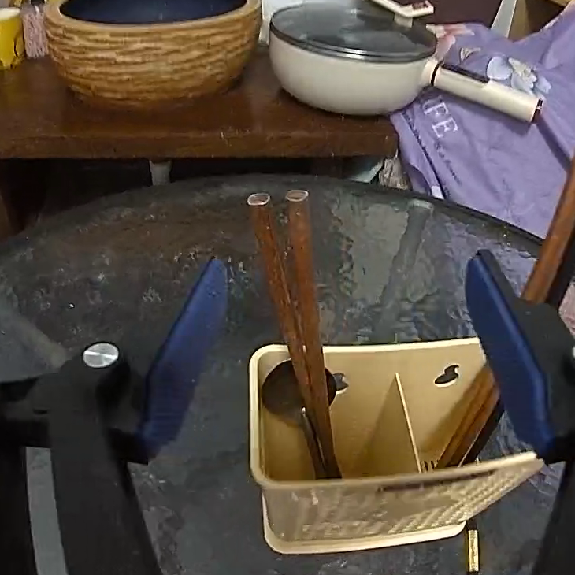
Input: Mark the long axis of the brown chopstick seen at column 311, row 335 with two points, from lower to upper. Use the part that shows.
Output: column 331, row 477 and column 293, row 190
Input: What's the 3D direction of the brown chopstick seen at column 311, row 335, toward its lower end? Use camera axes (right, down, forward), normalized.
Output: (0.11, 0.76, 0.64)
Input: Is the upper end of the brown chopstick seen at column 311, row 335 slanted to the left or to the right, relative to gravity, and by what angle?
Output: 10 degrees left
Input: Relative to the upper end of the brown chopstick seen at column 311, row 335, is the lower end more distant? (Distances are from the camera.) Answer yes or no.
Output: yes
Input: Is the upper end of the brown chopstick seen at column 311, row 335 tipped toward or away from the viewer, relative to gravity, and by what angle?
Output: 5 degrees away
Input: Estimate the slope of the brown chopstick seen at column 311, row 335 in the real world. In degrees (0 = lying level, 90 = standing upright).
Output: 79 degrees
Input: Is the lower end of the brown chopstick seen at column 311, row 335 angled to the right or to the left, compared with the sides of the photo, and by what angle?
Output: 8 degrees right
